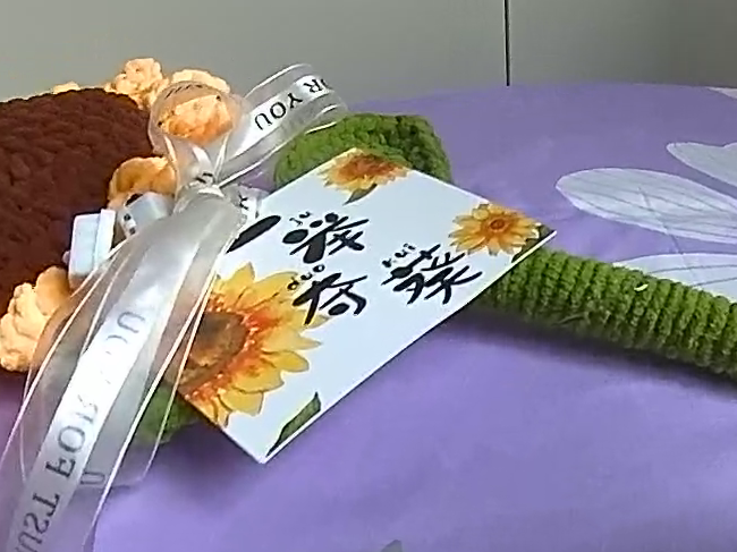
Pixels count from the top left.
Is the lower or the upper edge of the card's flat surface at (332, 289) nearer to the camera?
Lower
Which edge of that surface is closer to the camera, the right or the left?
Right
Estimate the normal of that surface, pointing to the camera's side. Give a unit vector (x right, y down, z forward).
x=-0.12, y=-0.76, z=-0.64
